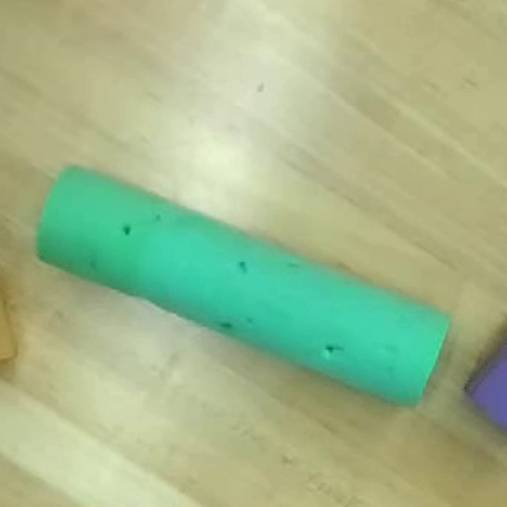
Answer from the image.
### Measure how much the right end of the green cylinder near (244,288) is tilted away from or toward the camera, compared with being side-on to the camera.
10 degrees toward the camera

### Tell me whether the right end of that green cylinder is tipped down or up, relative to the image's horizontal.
Down

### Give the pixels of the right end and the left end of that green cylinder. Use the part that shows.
(434,368) and (45,203)

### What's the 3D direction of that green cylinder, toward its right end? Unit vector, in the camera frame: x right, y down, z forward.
(0.91, 0.37, -0.18)

